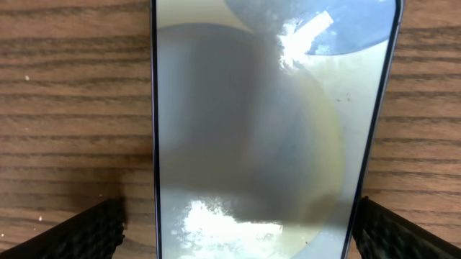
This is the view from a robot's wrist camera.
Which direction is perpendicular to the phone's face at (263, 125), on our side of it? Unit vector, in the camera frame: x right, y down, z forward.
x=-0.02, y=0.25, z=-0.97

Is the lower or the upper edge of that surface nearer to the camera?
the upper edge

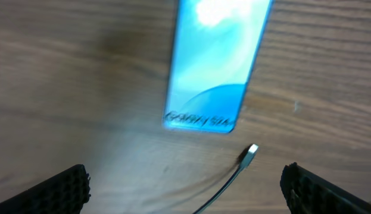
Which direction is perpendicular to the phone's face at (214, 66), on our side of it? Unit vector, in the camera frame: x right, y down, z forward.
x=0.08, y=0.41, z=-0.91

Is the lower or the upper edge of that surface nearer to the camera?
the upper edge

